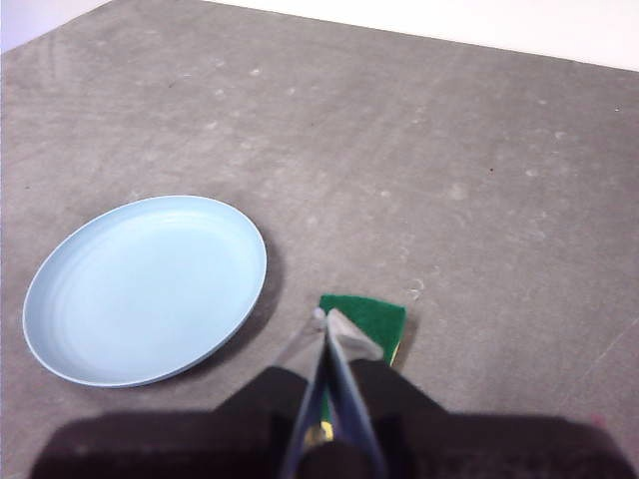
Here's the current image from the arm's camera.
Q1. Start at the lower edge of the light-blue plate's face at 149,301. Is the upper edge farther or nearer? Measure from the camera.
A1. farther

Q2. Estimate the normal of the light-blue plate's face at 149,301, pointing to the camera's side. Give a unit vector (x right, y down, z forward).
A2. (-0.05, -0.66, -0.75)

